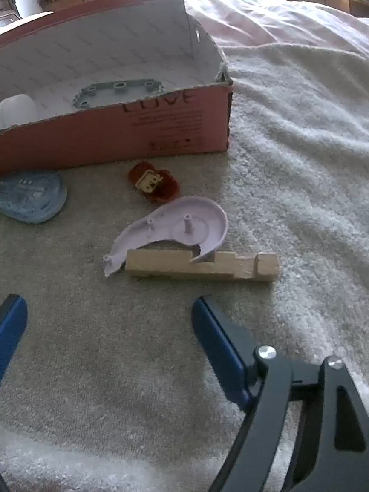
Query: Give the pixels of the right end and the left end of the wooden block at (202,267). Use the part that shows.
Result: (279,270) and (125,261)
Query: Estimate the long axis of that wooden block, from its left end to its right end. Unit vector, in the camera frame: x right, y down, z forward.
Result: x=1.00, y=0.06, z=-0.01
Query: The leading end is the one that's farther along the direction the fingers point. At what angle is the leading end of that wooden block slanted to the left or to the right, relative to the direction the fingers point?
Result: left by 72°
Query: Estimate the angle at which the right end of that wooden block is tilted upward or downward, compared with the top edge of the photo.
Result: down by 3°
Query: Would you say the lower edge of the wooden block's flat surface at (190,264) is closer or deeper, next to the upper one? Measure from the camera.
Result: closer
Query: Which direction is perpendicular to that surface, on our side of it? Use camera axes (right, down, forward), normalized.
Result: x=-0.04, y=-0.30, z=-0.95
